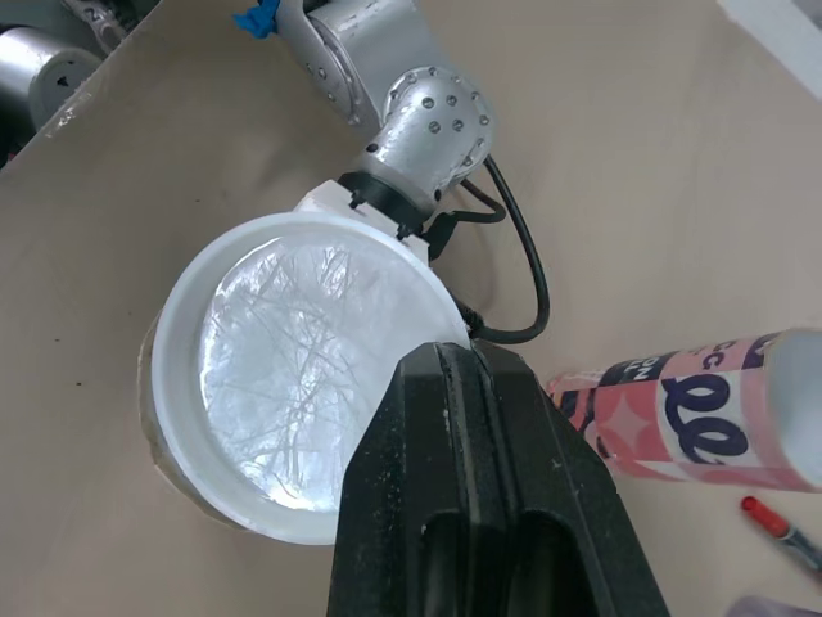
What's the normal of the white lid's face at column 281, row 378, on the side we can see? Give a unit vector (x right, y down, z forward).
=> x=0.05, y=-0.08, z=-1.00
